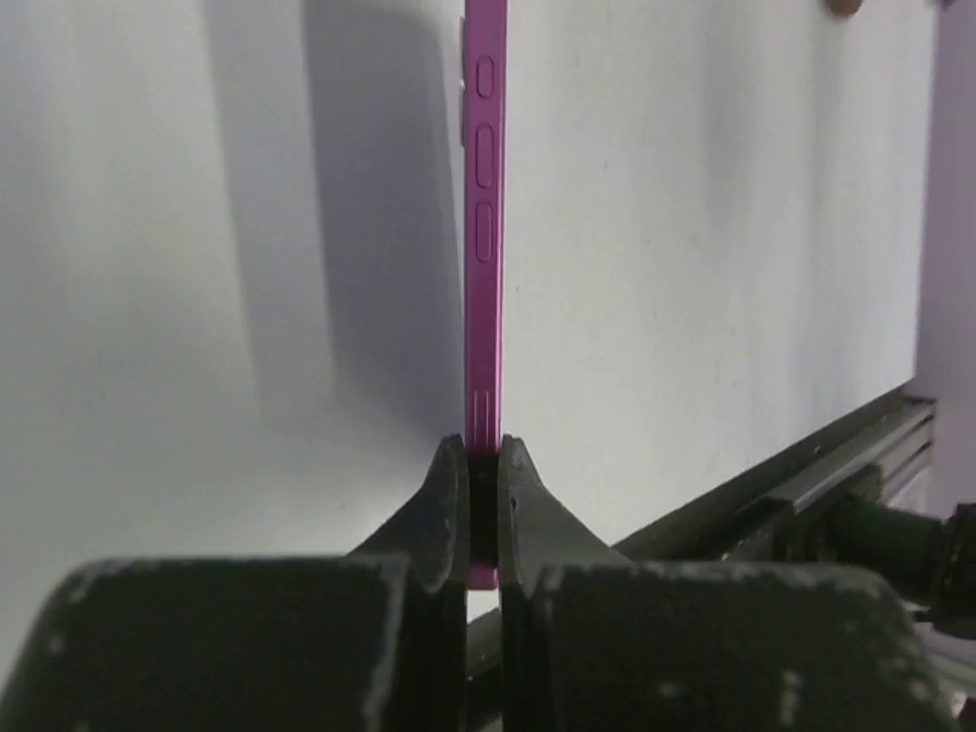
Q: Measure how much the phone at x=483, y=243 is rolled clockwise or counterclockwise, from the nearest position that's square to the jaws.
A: CW by 2 degrees
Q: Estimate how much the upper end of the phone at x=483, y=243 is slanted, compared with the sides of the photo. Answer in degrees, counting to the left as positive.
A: -1
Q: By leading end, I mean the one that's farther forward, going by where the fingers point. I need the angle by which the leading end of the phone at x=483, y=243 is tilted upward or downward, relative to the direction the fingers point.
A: up by 52 degrees
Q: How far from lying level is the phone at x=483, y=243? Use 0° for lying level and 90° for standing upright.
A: 6 degrees
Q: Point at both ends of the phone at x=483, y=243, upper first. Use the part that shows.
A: x=486, y=0 and x=480, y=455
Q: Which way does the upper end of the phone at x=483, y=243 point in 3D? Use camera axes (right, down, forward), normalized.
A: [0.02, -0.98, -0.21]
